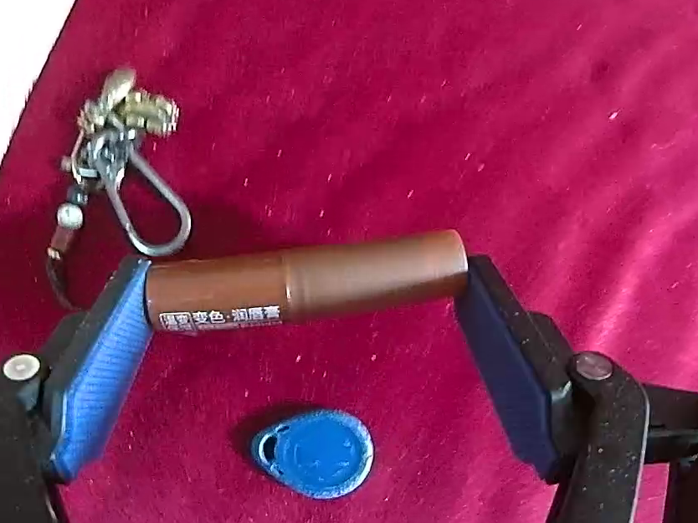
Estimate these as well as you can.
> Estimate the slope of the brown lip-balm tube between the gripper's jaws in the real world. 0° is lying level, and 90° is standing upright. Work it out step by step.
Ends: right <466, 258>; left <146, 303>
Axis, left to right (right, down, forward): (0.98, -0.15, 0.11)
Up: (0.07, -0.17, -0.98)
Result: 1 degree
